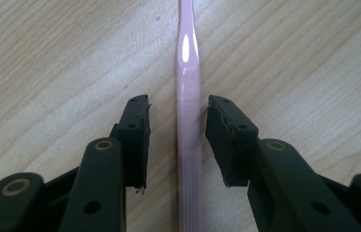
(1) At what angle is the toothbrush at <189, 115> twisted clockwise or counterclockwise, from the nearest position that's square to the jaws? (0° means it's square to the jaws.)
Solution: Counterclockwise by 2°
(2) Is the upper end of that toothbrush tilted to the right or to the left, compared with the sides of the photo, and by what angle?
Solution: To the left by 1°
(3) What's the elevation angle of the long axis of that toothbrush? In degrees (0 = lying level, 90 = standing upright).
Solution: 1°
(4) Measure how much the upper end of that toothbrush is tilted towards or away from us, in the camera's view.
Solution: Towards us by 5°
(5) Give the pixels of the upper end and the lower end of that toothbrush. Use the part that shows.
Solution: <186, 0> and <191, 231>
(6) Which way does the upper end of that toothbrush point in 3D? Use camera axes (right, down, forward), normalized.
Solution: [-0.03, -1.00, -0.07]
